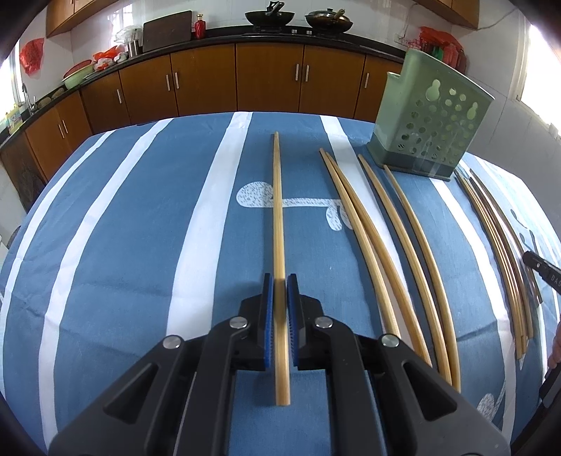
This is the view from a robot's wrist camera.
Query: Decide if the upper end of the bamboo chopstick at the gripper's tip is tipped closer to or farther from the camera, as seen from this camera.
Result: Farther.
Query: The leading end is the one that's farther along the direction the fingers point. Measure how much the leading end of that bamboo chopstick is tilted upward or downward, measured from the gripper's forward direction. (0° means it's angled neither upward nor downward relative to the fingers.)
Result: 35° up.
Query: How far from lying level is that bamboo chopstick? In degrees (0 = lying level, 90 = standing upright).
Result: 1°.
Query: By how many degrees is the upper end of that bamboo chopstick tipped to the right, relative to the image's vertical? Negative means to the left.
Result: -1
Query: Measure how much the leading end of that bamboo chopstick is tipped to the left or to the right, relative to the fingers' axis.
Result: 1° left.
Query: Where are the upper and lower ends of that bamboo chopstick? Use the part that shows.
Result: (276, 132) and (282, 405)
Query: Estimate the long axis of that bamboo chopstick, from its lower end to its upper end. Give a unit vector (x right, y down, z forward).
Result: x=-0.02, y=-0.77, z=0.64
